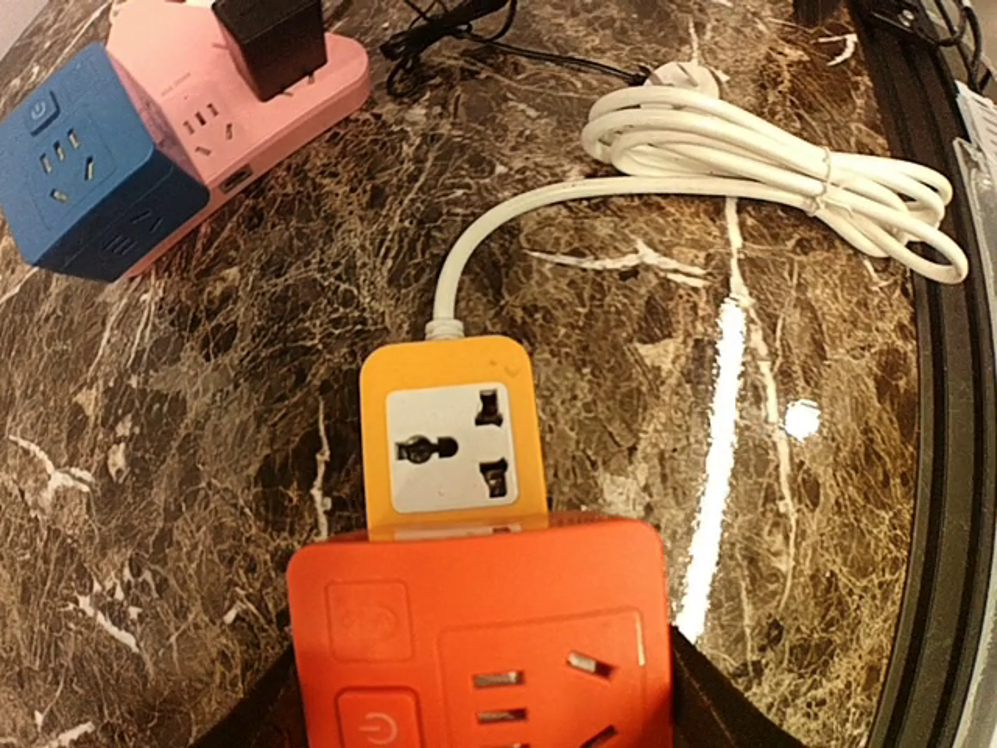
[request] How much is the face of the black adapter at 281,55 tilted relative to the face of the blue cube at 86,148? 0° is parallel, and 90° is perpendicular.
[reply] 89°
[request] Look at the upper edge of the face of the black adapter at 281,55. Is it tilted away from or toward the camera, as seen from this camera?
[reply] toward the camera
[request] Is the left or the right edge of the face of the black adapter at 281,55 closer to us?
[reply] the left edge
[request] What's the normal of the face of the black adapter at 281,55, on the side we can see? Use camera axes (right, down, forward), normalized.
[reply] (0.58, 0.80, 0.15)
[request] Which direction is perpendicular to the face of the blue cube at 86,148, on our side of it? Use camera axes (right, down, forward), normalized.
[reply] (0.20, 0.06, -0.98)
